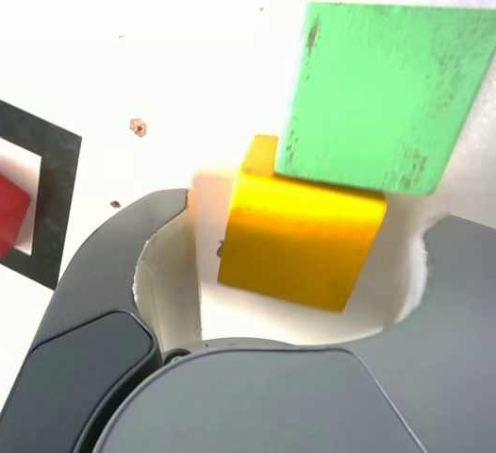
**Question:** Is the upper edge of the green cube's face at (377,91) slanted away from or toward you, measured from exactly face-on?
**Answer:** toward

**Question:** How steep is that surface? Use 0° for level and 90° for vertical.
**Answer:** 2 deg

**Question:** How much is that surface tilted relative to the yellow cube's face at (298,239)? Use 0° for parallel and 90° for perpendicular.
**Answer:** 2 deg

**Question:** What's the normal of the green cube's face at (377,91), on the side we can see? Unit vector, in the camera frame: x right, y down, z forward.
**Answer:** [-0.13, 0.47, -0.88]

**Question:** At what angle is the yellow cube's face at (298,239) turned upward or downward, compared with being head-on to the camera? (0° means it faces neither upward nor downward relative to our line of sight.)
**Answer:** down by 28 deg

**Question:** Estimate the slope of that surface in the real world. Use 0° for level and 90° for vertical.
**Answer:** 3 deg

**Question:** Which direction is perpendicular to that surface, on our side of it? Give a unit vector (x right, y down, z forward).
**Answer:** [-0.12, 0.44, -0.89]

